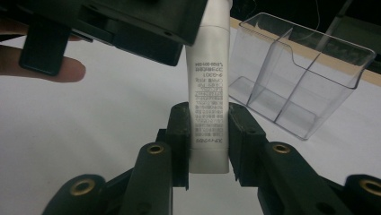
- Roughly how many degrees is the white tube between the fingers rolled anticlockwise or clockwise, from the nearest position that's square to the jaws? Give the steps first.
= Ends: upper column 212, row 0; lower column 206, row 174
Axis, lower to upper (right, down, forward): x=0.04, y=-1.00, z=-0.01
Fingers: x=-0.01, y=-0.31, z=0.95
Result: 2 deg clockwise.
